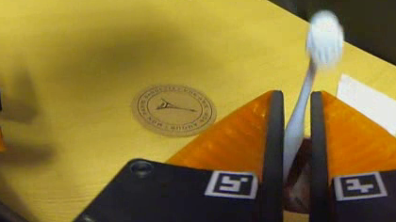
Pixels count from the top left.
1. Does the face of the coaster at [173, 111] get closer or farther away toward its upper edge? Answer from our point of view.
farther away
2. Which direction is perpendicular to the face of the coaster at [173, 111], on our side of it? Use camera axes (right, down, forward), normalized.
(0.03, -0.68, -0.73)
